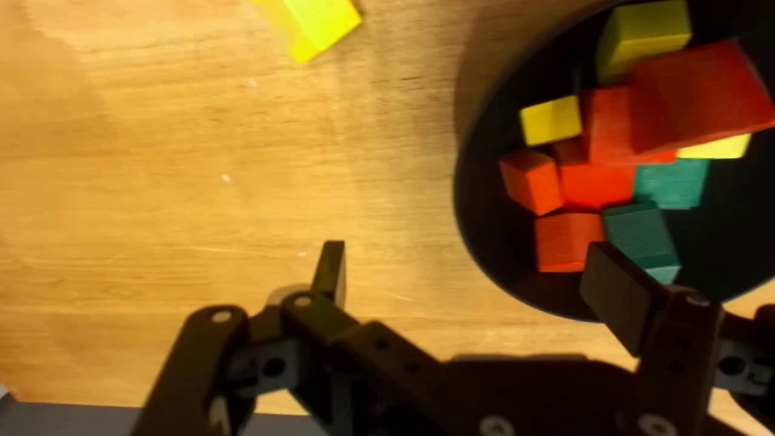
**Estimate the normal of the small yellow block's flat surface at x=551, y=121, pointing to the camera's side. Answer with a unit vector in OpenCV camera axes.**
x=-0.21, y=0.38, z=-0.90

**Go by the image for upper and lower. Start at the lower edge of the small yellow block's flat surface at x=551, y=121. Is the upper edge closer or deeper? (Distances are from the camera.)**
Closer.

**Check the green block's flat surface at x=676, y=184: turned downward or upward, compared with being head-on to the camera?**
Down.

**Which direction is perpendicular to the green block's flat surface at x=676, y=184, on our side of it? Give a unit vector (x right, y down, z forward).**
x=-0.13, y=0.55, z=-0.83

